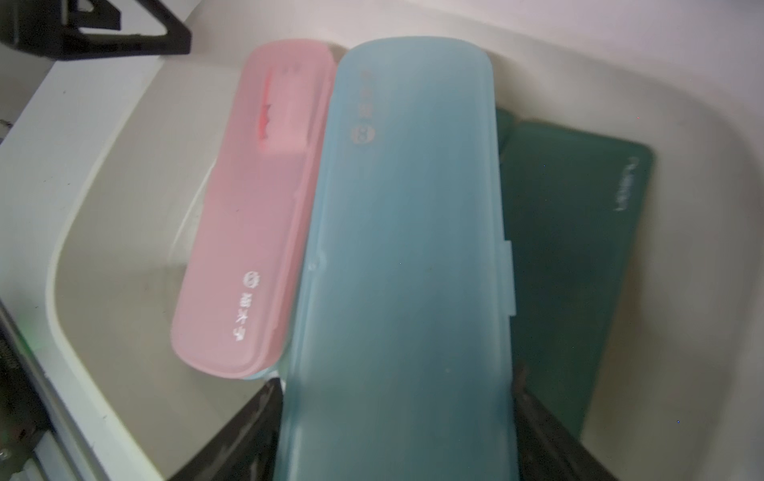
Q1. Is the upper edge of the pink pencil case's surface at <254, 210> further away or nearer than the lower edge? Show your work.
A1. Normal (right, down, forward): [-0.27, -0.18, -0.95]
Result: further away

